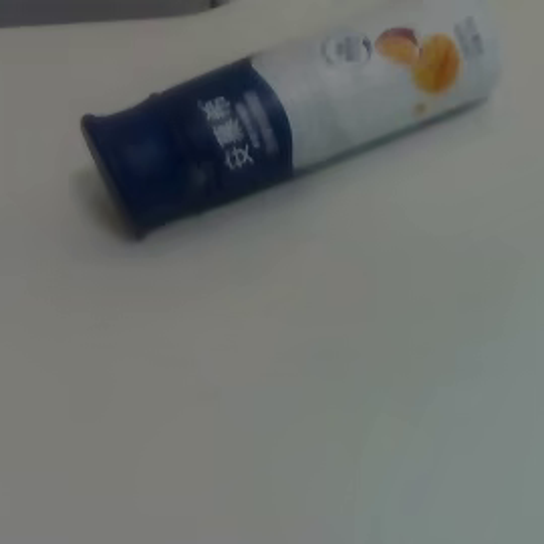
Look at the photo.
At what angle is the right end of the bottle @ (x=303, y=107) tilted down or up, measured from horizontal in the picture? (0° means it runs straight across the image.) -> 20° up.
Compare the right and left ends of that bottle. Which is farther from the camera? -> Right.
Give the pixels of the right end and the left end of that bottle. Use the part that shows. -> (x=496, y=38) and (x=102, y=177)
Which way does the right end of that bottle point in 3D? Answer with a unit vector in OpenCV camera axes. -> [0.91, -0.39, 0.15]
